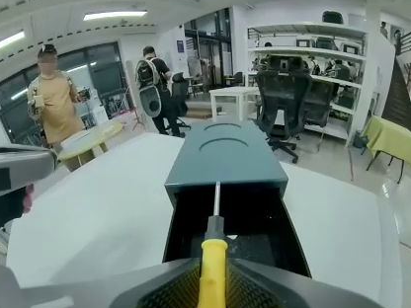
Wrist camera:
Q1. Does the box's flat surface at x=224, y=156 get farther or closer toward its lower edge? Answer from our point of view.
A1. closer

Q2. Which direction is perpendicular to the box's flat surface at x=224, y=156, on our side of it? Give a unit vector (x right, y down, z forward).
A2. (-0.11, -0.88, -0.47)

